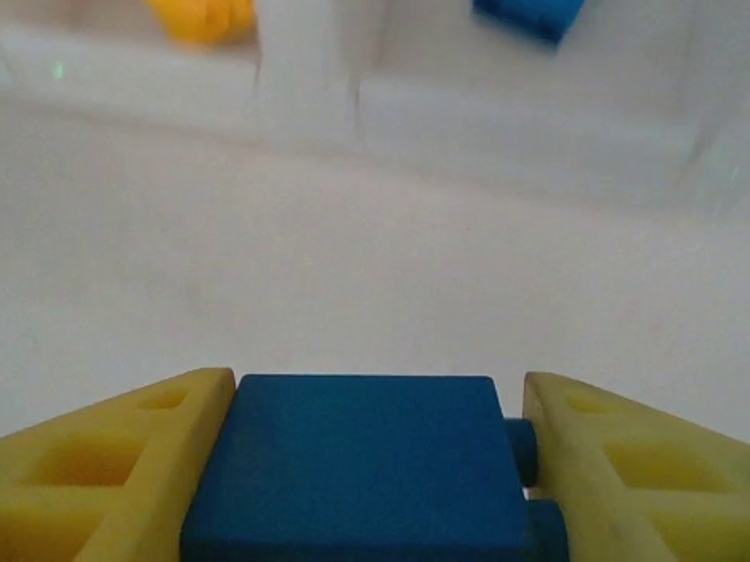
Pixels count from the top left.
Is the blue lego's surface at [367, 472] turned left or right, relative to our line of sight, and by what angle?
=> Left by 2 deg
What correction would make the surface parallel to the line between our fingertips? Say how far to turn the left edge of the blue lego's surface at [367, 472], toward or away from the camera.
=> Turn it toward the camera by 2 deg
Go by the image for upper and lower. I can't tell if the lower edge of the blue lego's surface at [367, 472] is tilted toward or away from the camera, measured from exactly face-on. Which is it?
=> Toward
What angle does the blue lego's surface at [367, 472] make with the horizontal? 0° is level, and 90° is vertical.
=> 66 deg
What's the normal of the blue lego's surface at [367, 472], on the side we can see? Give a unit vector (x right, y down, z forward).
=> [-0.02, -0.85, -0.52]
